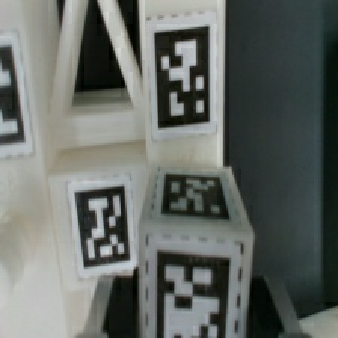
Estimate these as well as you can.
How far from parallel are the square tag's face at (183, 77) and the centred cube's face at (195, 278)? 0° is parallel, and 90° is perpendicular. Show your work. Normal (right, down, forward): (0.02, 0.32, -0.95)
Other normal: (-0.01, 0.24, -0.97)
Result: 5 degrees.
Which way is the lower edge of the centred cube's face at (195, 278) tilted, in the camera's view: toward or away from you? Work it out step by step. Normal (right, down, forward): (-0.01, 0.24, -0.97)
Result: Away.
